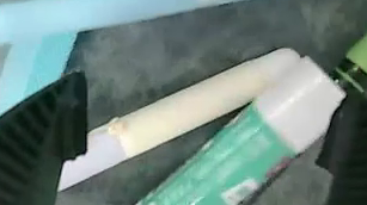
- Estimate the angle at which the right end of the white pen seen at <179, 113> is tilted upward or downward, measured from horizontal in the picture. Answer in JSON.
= {"direction": "up", "degrees": 26}
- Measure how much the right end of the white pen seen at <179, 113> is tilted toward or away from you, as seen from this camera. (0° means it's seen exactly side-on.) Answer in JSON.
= {"direction": "away", "degrees": 1}
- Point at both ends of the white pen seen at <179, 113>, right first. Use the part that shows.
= <304, 52> and <53, 176>
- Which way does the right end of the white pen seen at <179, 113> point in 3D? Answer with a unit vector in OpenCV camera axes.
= x=0.89, y=-0.45, z=0.03
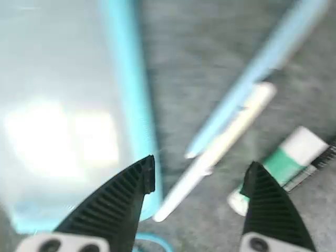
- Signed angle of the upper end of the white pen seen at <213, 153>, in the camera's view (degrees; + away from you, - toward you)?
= -24
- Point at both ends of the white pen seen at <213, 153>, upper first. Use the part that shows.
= <273, 85> and <155, 220>
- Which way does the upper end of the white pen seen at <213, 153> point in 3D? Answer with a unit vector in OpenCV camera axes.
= x=0.54, y=-0.75, z=-0.39
